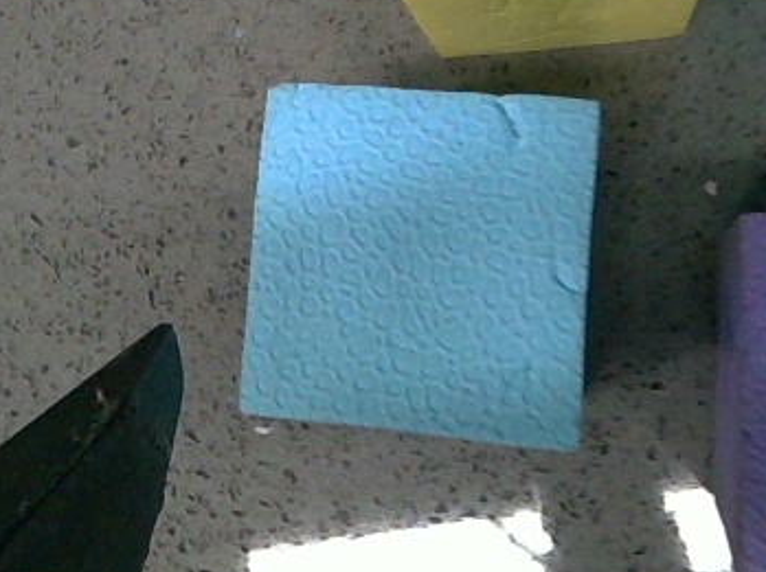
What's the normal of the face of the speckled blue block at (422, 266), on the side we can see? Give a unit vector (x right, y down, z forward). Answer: (-0.25, -0.02, -0.97)
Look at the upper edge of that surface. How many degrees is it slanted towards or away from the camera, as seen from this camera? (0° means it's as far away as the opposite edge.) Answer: Away from the camera by 2 deg.
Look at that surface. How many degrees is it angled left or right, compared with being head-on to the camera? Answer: Left by 12 deg.
